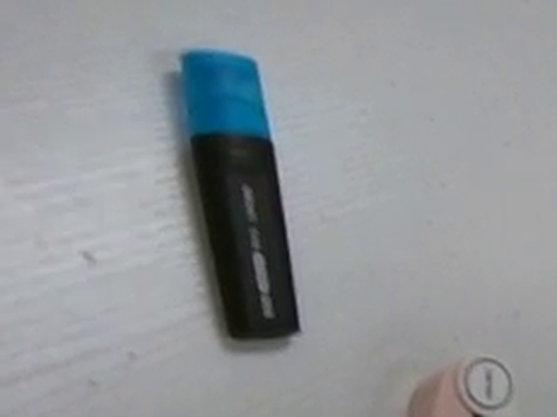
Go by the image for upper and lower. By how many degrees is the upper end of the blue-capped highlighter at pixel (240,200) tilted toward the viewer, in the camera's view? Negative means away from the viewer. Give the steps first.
Ends: upper (214,51); lower (265,339)
Axis, lower to upper (right, down, forward): x=-0.12, y=-0.94, z=0.31
Result: -19
